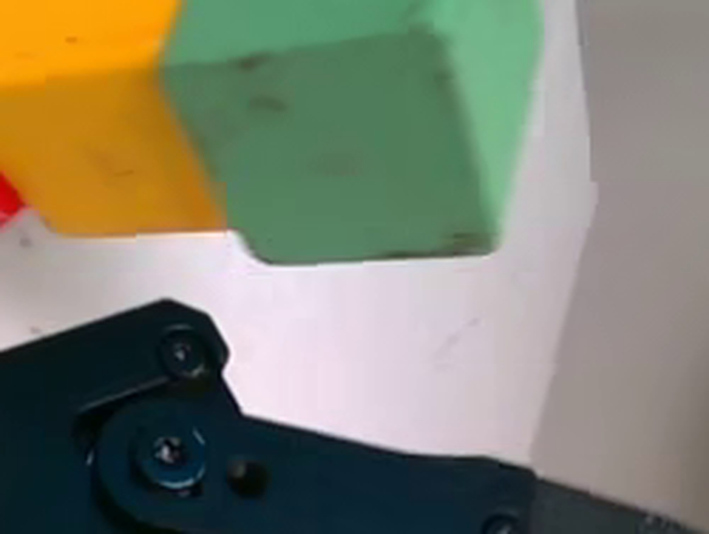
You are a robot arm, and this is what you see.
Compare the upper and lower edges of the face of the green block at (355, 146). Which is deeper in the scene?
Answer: the lower edge
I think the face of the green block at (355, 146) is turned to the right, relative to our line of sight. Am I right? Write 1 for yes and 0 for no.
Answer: 0
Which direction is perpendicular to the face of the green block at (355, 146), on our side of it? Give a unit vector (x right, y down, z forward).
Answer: x=-0.25, y=0.76, z=-0.60
